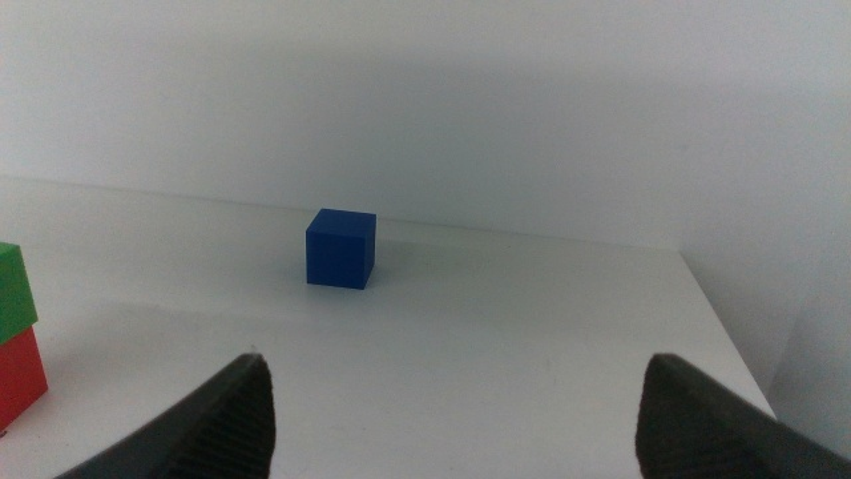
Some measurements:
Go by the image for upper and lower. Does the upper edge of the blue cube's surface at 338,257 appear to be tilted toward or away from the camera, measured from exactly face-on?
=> Toward the camera
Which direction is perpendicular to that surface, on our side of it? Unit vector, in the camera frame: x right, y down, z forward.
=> [-0.05, 0.46, -0.88]
